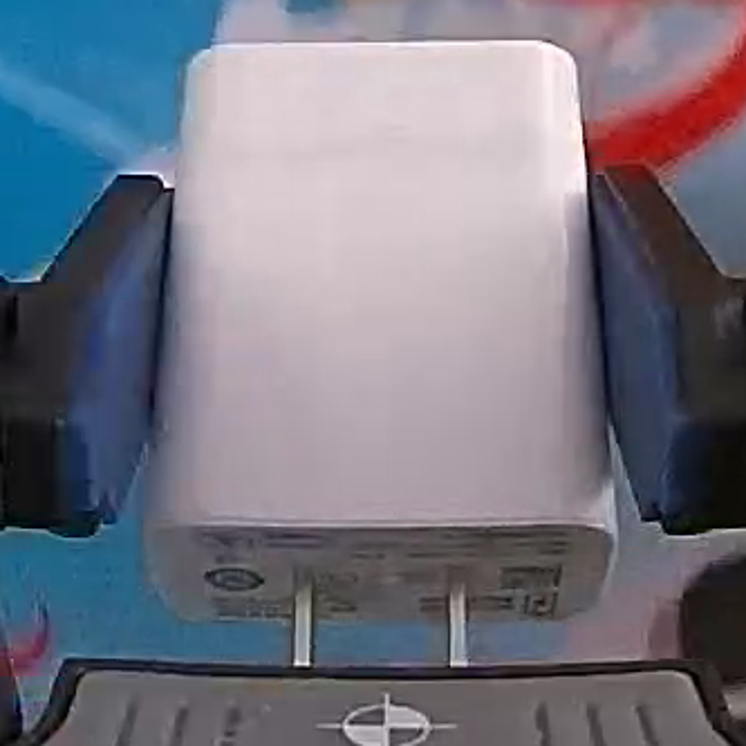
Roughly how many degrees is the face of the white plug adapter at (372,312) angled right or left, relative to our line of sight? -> Left by 5 degrees.
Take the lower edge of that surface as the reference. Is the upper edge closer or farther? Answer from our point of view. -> Farther.
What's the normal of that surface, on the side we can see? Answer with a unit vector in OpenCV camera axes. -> [-0.08, -0.46, -0.88]
